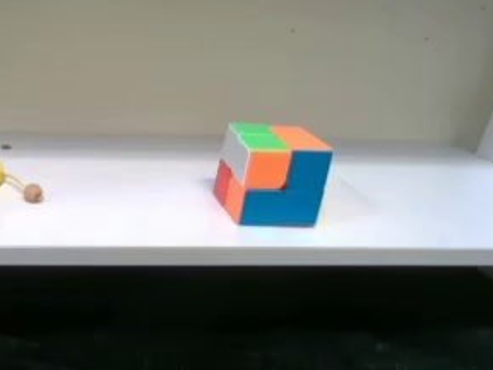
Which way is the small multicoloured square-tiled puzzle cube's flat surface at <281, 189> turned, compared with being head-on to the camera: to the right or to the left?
right
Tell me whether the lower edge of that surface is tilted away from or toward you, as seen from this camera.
away
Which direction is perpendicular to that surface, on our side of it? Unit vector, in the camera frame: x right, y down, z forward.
(0.32, 0.41, -0.85)
